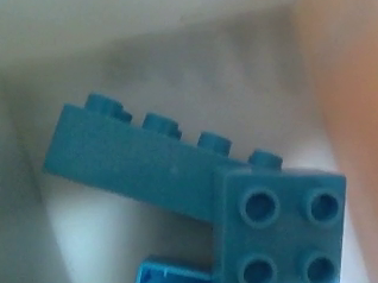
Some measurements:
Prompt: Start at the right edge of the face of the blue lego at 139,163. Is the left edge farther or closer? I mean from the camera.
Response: farther

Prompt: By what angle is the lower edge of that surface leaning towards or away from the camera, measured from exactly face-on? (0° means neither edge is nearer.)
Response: towards the camera by 3 degrees

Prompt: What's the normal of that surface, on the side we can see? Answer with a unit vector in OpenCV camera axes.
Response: (-0.10, -0.10, -0.99)

